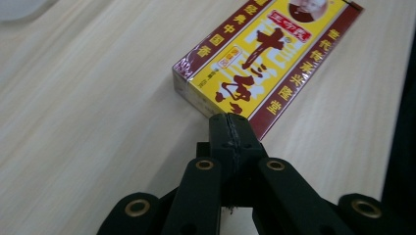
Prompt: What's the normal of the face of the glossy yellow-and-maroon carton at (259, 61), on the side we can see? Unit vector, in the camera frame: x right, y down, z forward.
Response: [0.07, -0.24, -0.97]

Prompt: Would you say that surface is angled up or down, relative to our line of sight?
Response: up

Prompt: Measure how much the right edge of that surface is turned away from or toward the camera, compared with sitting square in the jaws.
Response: away from the camera by 4 degrees

